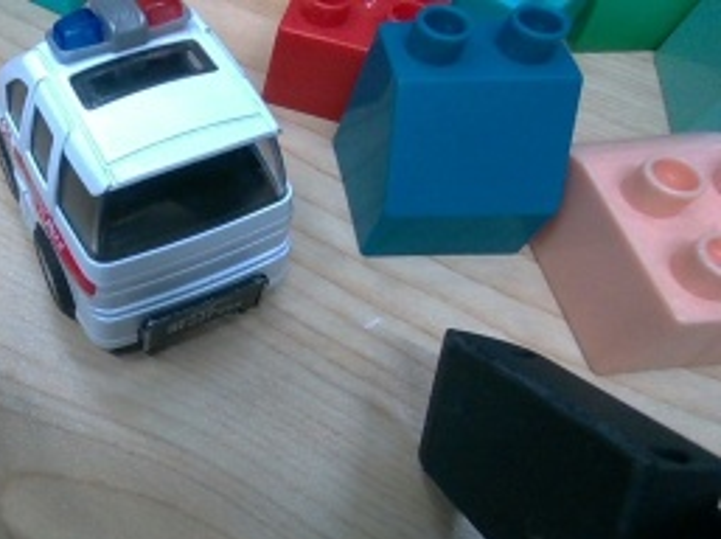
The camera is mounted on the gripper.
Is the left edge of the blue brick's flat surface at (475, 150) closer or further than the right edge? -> Closer.
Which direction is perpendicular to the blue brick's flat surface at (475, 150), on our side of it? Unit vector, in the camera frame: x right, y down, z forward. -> (0.34, 0.20, -0.92)
